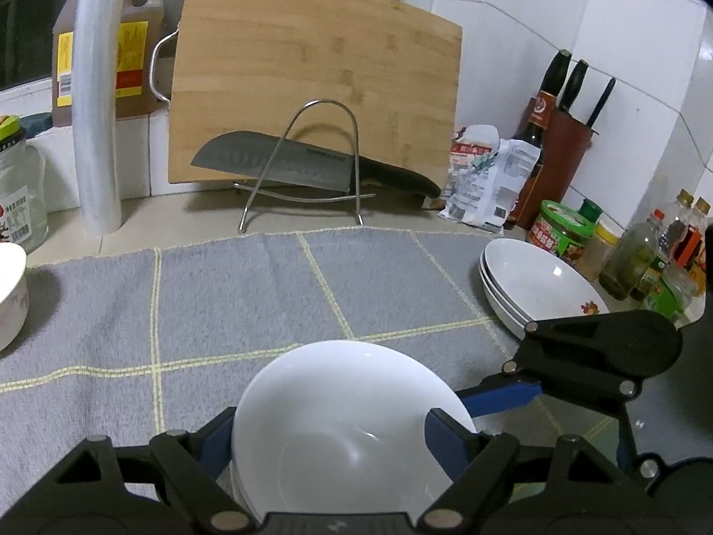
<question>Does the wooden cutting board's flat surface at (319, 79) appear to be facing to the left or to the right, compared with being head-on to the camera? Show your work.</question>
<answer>Normal (right, down, forward): x=0.47, y=0.31, z=-0.83
Result: Right.</answer>
